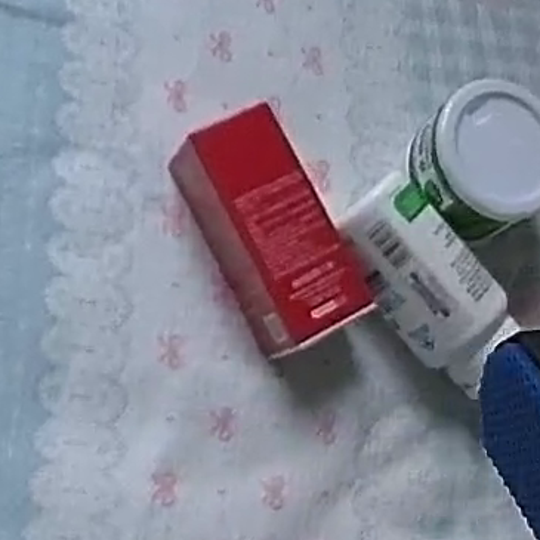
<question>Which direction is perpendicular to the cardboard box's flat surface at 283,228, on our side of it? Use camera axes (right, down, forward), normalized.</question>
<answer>x=0.29, y=-0.21, z=-0.93</answer>
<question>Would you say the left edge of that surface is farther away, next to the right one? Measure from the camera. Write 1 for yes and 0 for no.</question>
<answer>0</answer>
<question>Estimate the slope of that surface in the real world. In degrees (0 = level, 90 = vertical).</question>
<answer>2°</answer>
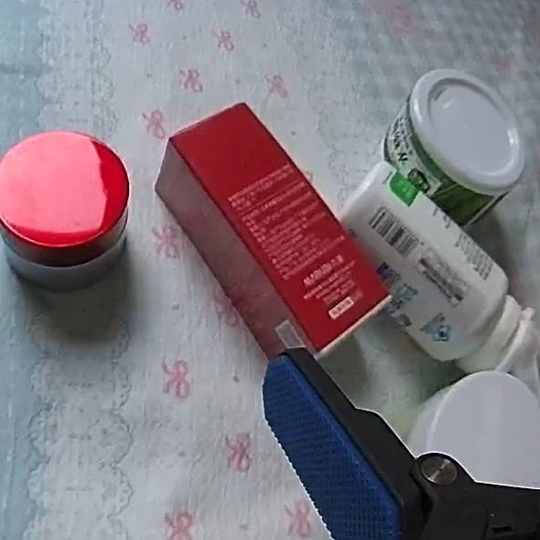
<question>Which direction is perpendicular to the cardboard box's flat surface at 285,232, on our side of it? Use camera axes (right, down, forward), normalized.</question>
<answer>x=0.31, y=-0.36, z=-0.88</answer>
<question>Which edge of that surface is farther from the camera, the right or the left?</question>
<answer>the right edge</answer>
